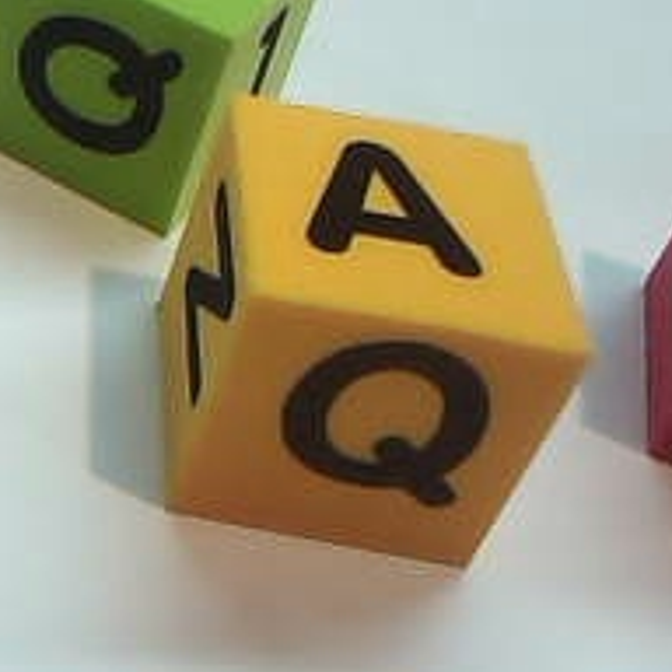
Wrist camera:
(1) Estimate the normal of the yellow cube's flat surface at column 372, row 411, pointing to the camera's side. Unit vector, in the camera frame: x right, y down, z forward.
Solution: (0.08, 0.69, -0.72)
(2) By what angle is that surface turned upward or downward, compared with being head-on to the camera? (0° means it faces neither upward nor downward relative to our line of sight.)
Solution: Down by 47 degrees.
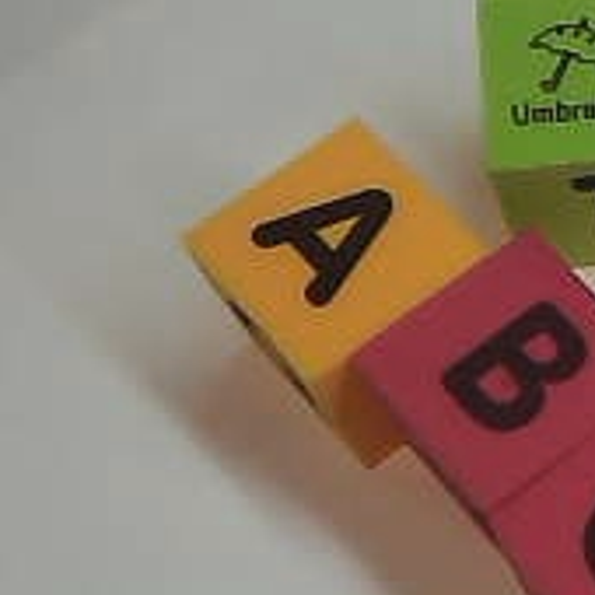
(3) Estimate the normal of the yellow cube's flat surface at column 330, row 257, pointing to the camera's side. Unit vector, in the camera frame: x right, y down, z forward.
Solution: (-0.29, -0.47, -0.83)
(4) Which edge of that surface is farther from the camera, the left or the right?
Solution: Left.
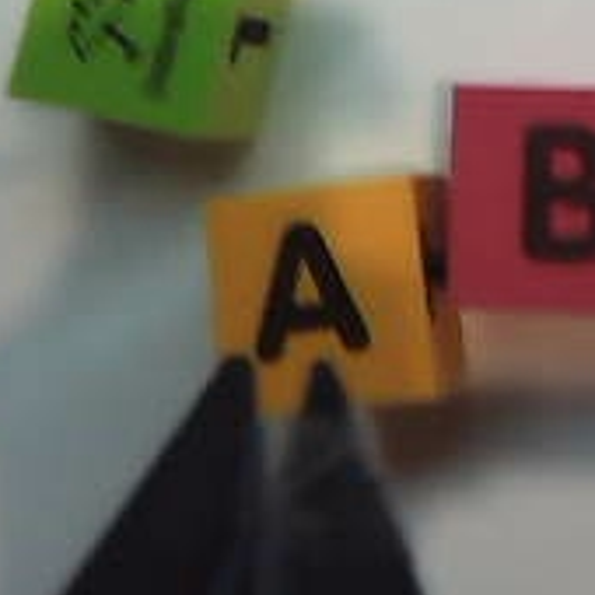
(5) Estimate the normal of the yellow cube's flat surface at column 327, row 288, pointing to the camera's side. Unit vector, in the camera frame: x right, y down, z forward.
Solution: (-0.27, 0.05, -0.96)
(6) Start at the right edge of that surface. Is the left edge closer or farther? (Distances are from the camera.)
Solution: Farther.
